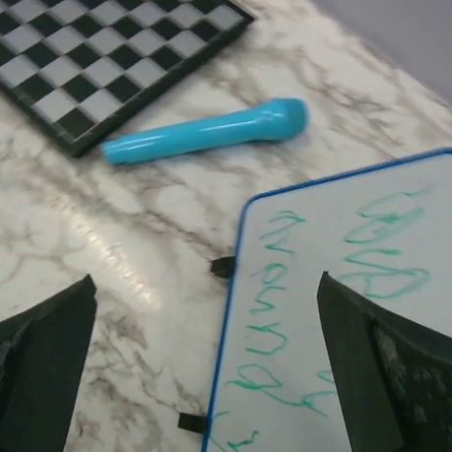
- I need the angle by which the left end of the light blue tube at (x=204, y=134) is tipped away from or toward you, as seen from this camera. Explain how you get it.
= Ends: left (x=102, y=154); right (x=307, y=114)
Axis, right to left (right, down, forward): [-0.97, 0.22, -0.13]
Result: toward by 7°
